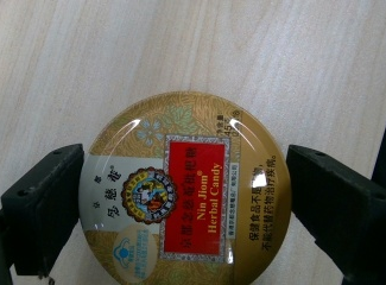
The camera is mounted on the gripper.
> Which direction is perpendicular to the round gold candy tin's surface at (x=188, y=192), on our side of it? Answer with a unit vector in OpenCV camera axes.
x=0.10, y=-0.01, z=-1.00
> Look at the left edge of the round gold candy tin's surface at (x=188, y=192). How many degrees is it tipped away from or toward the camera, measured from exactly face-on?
Toward the camera by 5 degrees
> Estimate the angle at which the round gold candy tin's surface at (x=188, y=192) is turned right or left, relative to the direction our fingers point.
Left by 1 degree
